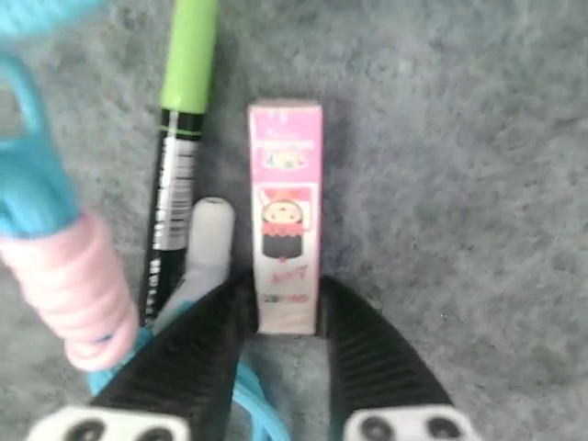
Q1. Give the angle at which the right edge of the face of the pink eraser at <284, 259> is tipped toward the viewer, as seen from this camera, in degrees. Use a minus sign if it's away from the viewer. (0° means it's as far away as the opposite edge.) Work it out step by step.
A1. Normal (right, down, forward): (-0.04, 0.45, -0.89)
Result: 4

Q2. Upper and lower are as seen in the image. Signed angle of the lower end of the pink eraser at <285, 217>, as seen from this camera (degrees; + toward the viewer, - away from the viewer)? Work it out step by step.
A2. Ends: lower <285, 334>; upper <285, 100>
Axis, upper to lower (right, down, forward): (-0.01, 0.91, 0.42)
Result: -26

